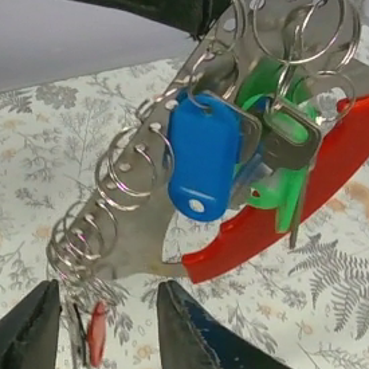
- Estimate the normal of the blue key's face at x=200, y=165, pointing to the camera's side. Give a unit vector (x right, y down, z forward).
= x=-0.34, y=0.56, z=-0.76
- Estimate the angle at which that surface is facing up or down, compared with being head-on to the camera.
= Down by 34°.
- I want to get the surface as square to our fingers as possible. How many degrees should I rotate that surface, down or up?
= Turn it down by 7°.
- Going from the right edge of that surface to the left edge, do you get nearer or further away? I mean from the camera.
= Further away.
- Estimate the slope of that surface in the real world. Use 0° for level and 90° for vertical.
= 83°.
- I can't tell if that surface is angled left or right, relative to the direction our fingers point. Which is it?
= Left.
